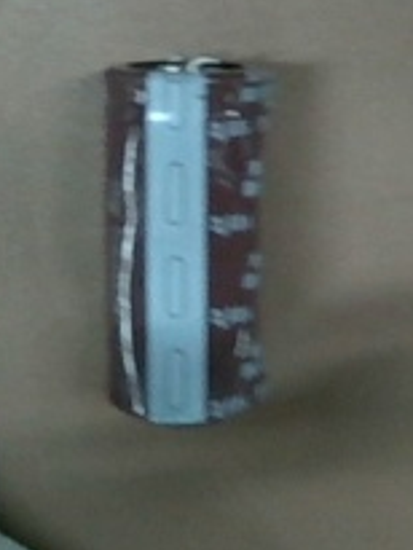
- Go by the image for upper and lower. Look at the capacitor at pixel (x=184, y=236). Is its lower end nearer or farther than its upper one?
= Farther.
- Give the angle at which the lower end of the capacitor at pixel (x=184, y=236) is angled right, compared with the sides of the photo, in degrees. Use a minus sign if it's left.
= -2
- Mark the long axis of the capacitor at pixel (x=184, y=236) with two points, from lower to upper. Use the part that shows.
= (x=178, y=425) and (x=190, y=57)
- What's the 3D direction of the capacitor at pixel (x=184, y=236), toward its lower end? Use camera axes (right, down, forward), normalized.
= [-0.02, 0.96, 0.29]
